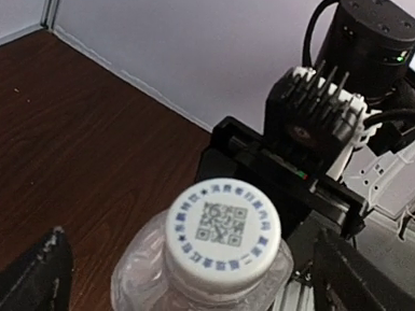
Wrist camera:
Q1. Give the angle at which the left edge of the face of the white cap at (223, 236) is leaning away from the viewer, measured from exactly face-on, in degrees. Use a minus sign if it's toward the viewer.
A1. -6

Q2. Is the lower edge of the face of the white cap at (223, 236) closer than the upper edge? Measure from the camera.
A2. yes

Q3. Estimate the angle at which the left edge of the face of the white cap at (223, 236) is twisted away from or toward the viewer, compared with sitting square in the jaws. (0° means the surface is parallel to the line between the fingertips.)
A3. 2° toward

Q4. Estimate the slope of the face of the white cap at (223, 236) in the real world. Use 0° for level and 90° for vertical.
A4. 24°

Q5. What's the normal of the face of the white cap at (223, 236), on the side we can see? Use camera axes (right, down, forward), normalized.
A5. x=0.07, y=-0.54, z=-0.84

